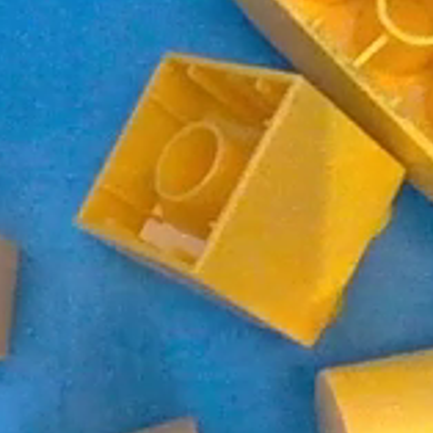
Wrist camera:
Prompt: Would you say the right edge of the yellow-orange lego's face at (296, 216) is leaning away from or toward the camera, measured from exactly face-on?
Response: Away.

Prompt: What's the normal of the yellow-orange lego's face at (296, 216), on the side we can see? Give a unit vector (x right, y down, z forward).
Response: [0.51, 0.25, -0.82]

